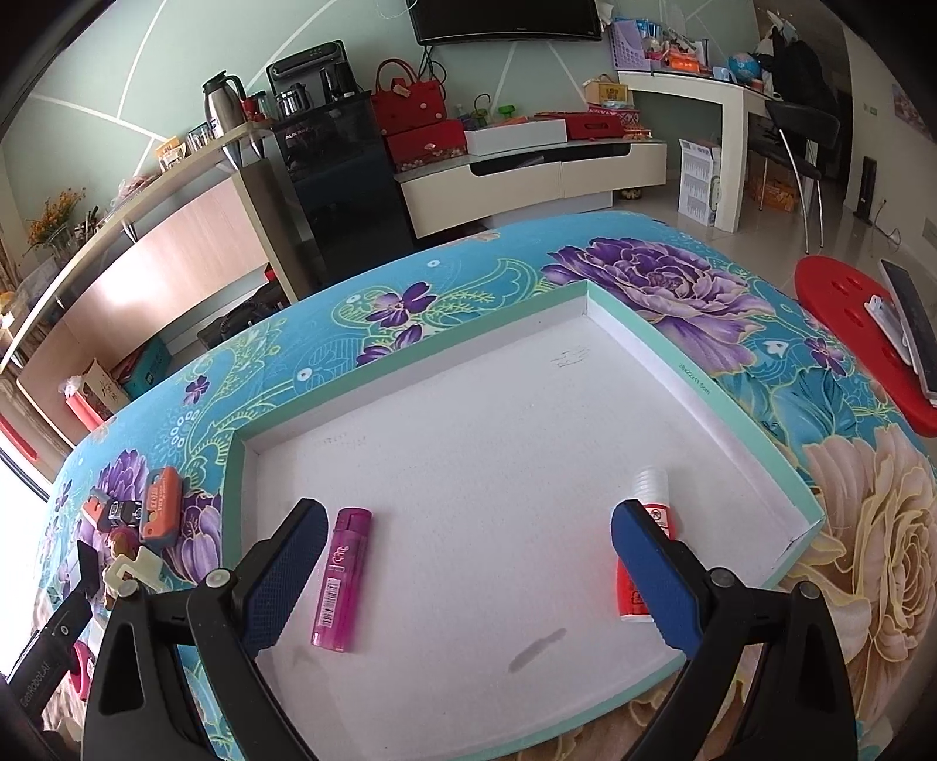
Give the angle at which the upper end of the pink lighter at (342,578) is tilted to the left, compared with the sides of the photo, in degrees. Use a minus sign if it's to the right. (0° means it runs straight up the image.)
-11
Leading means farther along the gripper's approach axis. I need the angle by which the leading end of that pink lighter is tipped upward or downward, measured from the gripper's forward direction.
37° upward
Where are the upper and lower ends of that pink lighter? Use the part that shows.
(358,507) and (329,649)
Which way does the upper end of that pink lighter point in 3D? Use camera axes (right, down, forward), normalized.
[0.09, -0.75, 0.66]
